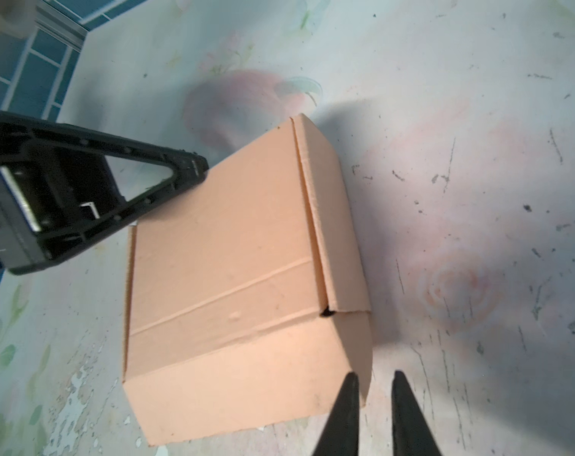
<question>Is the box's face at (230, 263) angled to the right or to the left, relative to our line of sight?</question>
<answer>Left.</answer>
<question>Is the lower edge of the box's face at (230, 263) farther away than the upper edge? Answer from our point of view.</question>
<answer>No.</answer>
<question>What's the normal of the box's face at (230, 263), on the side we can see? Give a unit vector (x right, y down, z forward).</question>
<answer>(-0.65, -0.25, -0.72)</answer>
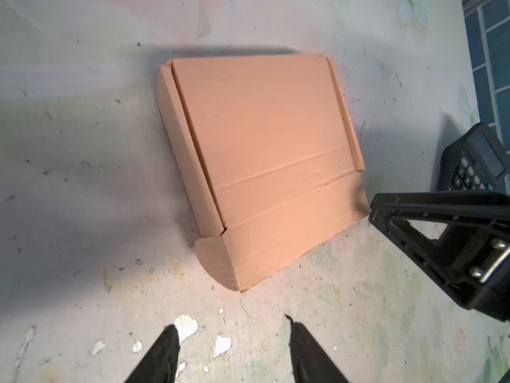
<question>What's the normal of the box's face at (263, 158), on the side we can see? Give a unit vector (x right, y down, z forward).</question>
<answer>(0.52, -0.14, -0.85)</answer>
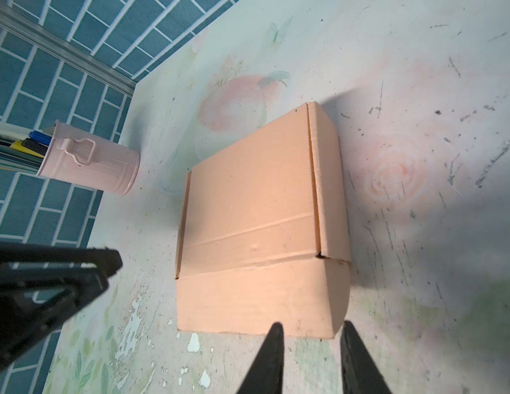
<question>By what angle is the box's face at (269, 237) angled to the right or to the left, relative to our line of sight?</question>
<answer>42° left.</answer>
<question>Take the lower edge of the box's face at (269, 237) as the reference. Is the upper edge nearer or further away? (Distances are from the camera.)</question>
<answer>Further away.</answer>
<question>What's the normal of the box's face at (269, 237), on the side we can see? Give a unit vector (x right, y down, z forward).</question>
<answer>(-0.71, -0.24, -0.67)</answer>
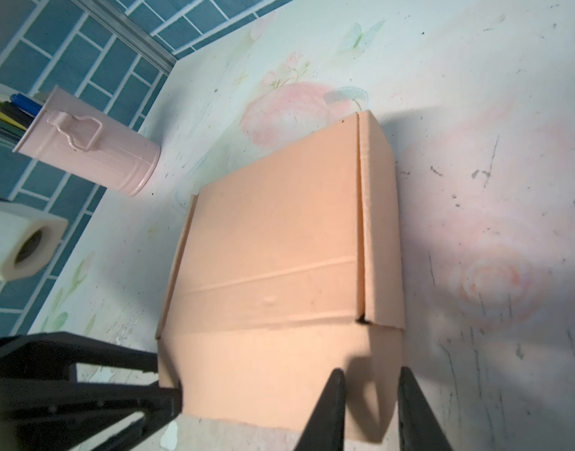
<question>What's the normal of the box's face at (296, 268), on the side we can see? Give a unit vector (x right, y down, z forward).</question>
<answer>(-0.69, -0.37, -0.62)</answer>
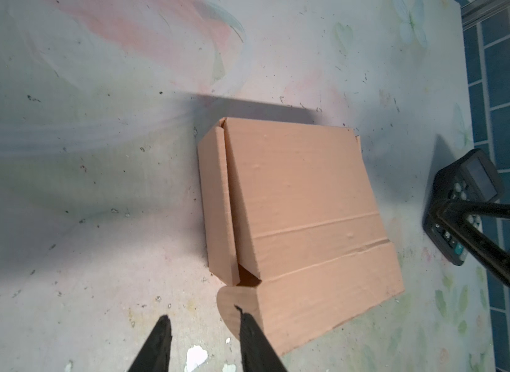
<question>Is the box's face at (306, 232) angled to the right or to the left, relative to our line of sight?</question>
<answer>Right.</answer>
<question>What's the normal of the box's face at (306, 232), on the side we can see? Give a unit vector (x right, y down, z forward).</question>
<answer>(0.58, -0.30, -0.76)</answer>
